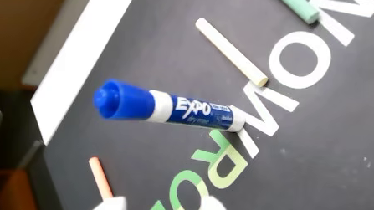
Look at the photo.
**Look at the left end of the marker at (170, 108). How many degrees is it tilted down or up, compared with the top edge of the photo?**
9 deg up

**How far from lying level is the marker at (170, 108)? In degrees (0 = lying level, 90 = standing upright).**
88 deg

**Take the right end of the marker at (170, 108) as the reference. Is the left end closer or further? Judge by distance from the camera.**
closer

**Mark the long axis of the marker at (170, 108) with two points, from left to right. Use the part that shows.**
(93, 97) and (244, 120)

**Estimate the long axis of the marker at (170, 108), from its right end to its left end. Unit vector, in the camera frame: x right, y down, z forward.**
[-0.63, -0.11, -0.76]

